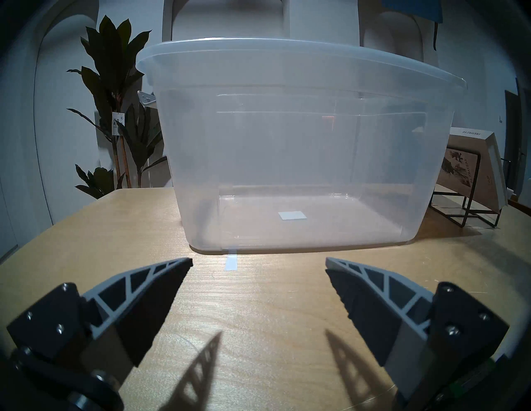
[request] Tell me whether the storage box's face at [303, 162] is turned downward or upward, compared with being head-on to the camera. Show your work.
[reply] Normal (right, down, forward): (0.10, 0.44, -0.89)
Result: down
